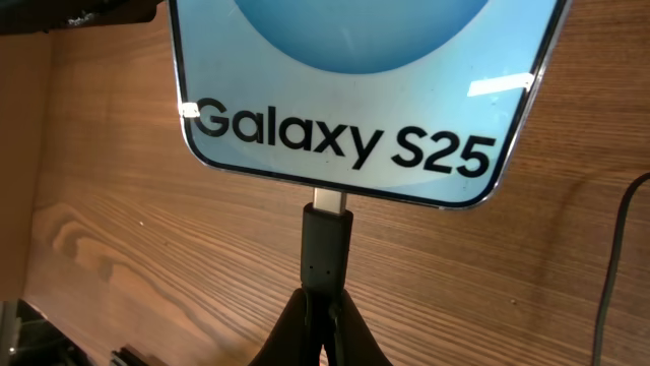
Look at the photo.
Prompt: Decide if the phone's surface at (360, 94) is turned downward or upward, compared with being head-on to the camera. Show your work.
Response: Normal (right, down, forward): x=-0.20, y=0.43, z=-0.88
Result: downward

